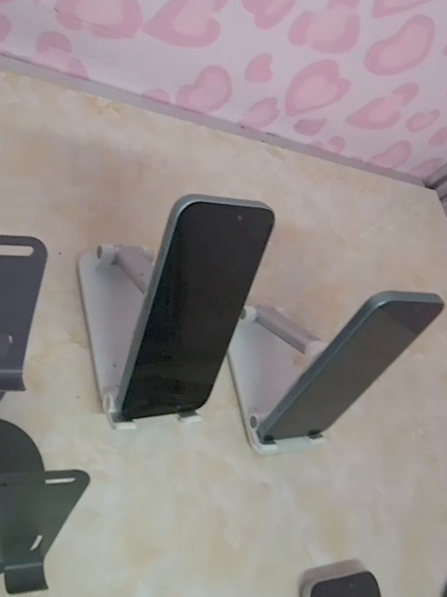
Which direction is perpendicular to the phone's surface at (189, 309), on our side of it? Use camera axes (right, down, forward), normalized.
x=0.51, y=0.55, z=-0.67
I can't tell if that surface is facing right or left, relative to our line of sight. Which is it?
Right
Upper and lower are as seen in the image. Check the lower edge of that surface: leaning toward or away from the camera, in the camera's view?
Away
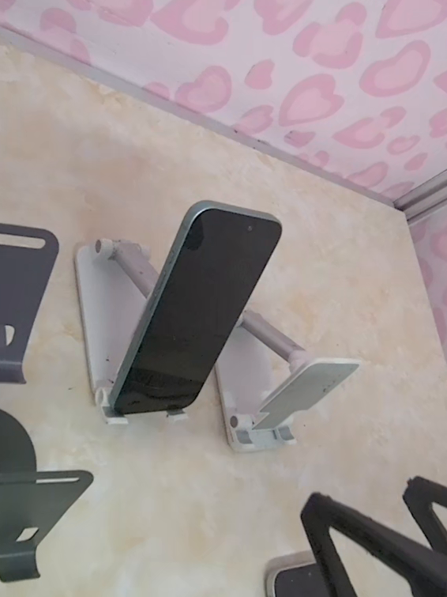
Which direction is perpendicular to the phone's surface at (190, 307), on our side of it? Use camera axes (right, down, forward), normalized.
x=0.51, y=0.60, z=-0.62
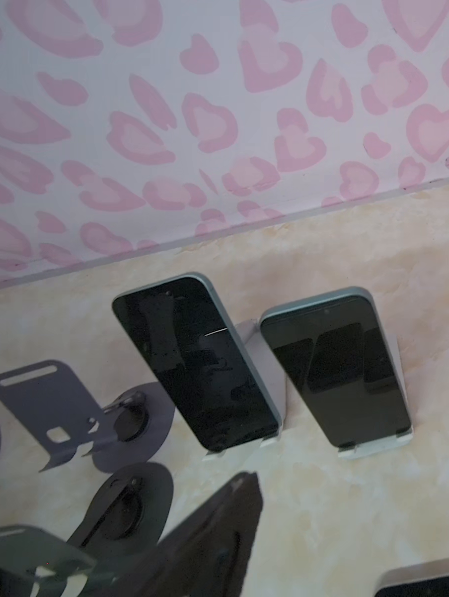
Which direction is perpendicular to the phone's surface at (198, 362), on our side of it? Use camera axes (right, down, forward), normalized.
x=-0.35, y=0.39, z=-0.85
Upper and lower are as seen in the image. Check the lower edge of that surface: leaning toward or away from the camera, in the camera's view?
Away
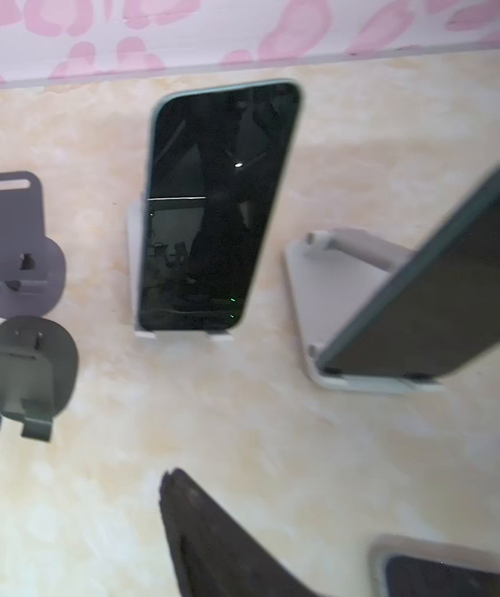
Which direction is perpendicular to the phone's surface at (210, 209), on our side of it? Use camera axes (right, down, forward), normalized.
x=0.32, y=0.58, z=-0.75
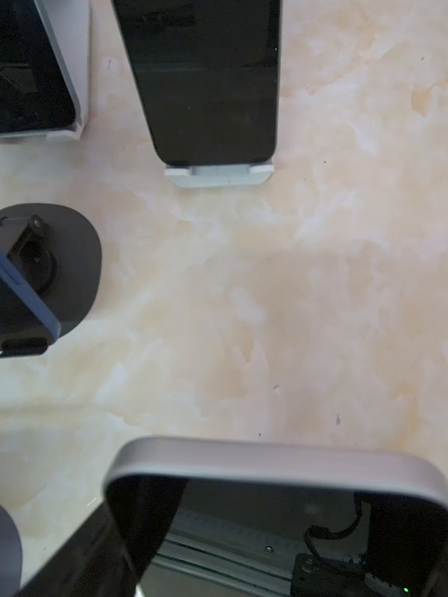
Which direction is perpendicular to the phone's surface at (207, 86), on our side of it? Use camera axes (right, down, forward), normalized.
x=0.02, y=0.85, z=-0.52
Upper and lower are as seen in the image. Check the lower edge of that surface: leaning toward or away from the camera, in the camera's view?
Away
